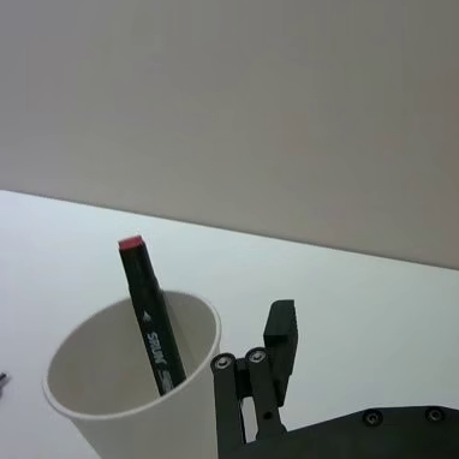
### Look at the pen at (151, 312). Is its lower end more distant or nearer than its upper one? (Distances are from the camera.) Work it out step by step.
Ends: lower (173, 389); upper (129, 237)
Axis, upper to lower (right, down, forward): (0.25, 0.95, 0.15)
Result: More distant.

